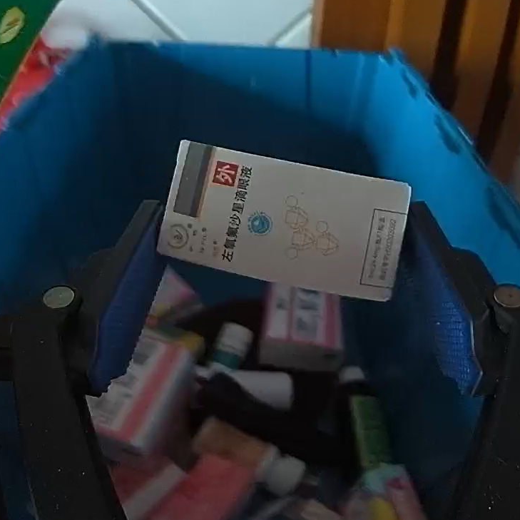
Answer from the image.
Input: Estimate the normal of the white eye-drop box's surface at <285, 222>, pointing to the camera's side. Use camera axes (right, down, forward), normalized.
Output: (-0.06, 0.08, -0.99)
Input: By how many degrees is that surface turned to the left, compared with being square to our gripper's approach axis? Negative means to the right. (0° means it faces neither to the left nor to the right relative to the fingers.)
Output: 1
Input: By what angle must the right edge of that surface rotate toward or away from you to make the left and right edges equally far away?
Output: 0 deg
